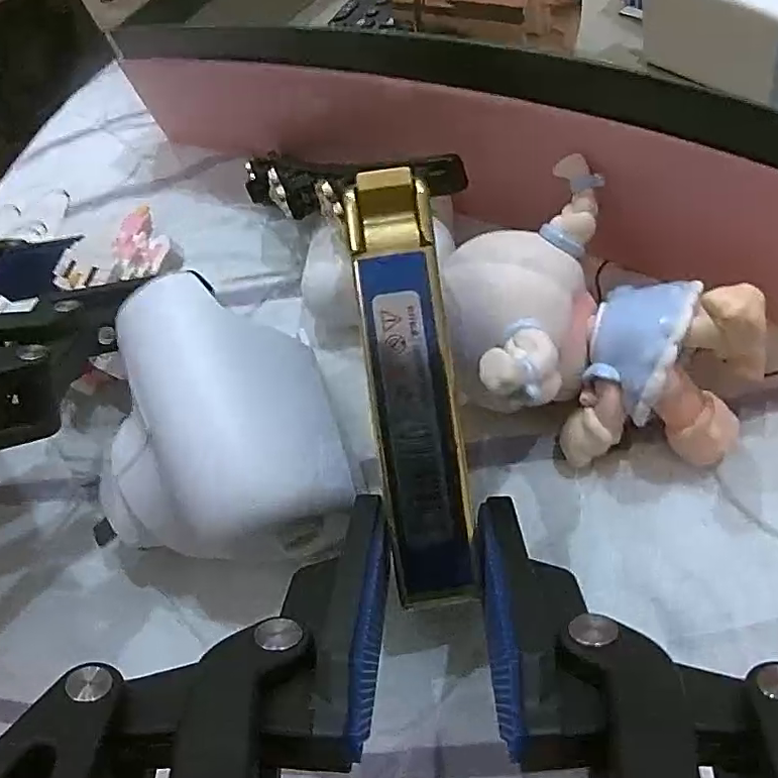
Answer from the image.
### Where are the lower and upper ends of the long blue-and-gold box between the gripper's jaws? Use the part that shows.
(442, 602) and (380, 165)

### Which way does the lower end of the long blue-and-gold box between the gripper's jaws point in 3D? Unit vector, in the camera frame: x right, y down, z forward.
(0.14, 0.99, -0.08)

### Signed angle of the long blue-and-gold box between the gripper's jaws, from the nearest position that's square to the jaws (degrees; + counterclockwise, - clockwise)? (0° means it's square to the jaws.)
9

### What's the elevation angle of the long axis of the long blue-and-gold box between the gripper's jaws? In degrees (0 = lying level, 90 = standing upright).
24 deg

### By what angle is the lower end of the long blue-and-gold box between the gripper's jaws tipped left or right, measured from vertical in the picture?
right by 8 deg

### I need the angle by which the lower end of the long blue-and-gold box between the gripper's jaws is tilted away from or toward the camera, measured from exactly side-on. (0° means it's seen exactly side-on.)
toward by 6 deg

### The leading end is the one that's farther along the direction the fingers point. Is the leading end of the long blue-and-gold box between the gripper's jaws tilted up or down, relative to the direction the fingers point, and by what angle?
up by 68 deg

